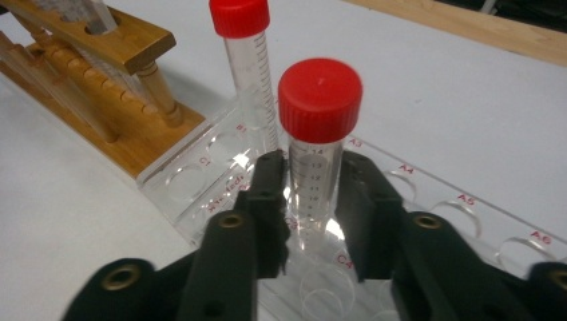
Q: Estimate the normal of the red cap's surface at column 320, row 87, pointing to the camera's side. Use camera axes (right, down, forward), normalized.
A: x=-0.03, y=-0.49, z=-0.87
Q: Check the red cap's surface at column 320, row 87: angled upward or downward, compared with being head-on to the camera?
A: up
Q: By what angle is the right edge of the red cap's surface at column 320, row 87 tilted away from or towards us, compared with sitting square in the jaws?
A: 2 degrees towards
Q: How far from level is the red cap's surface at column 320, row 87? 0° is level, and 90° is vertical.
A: 7 degrees
